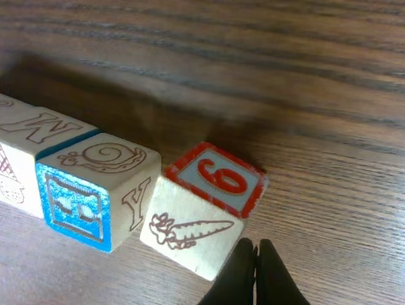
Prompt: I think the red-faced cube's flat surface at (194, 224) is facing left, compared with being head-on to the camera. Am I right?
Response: yes

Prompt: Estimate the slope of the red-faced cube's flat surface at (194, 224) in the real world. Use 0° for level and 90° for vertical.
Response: 7 degrees

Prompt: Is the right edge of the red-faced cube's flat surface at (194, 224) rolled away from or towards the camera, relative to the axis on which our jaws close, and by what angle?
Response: towards by 14 degrees

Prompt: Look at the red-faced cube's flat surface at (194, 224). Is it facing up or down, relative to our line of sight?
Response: down

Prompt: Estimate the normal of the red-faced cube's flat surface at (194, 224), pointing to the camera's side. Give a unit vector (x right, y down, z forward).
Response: (-0.42, 0.26, -0.87)

